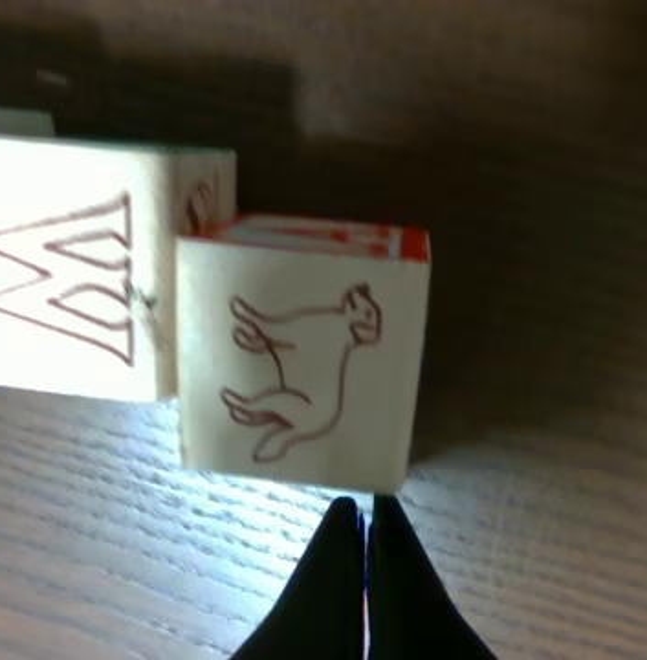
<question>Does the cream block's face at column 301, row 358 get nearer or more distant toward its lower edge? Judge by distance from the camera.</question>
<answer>more distant</answer>
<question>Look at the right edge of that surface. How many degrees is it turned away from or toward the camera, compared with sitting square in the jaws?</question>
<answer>toward by 3 degrees</answer>
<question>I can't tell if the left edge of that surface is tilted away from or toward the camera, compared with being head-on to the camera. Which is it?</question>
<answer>away</answer>
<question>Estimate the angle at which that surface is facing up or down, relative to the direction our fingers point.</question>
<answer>up by 8 degrees</answer>
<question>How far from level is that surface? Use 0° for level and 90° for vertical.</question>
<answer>2 degrees</answer>
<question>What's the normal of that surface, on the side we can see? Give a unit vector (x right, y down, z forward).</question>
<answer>x=-0.11, y=0.28, z=-0.95</answer>
